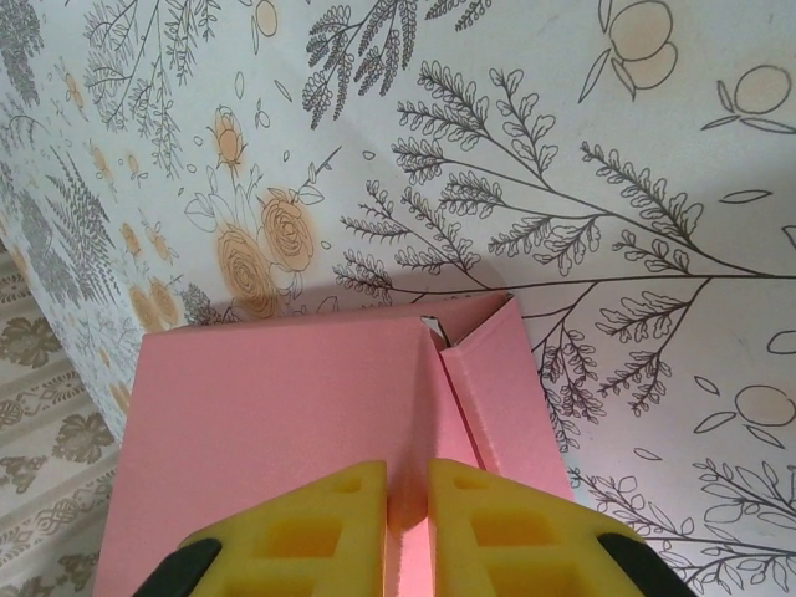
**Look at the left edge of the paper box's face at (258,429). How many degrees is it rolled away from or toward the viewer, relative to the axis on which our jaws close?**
45° away.

